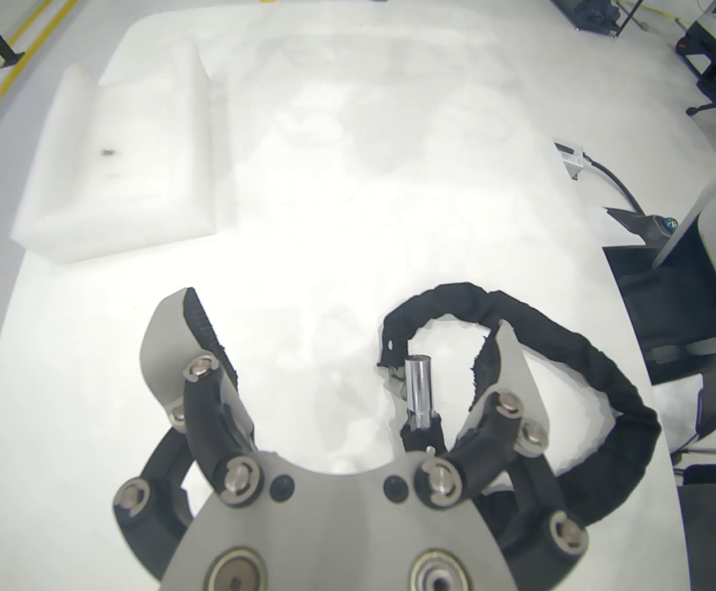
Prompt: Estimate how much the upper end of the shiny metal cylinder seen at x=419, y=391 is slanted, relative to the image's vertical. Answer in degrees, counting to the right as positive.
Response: -5

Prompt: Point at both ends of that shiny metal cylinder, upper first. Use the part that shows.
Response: x=416, y=355 and x=422, y=430

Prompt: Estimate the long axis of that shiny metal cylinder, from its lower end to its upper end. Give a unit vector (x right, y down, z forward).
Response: x=-0.10, y=-1.00, z=0.01

